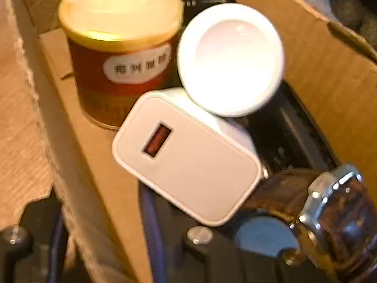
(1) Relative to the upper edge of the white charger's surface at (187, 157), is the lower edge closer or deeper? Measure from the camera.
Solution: Deeper.
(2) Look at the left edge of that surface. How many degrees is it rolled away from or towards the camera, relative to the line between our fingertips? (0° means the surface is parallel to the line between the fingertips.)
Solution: Away from the camera by 26 degrees.
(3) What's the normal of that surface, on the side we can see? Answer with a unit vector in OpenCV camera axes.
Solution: (-0.17, 0.24, -0.96)
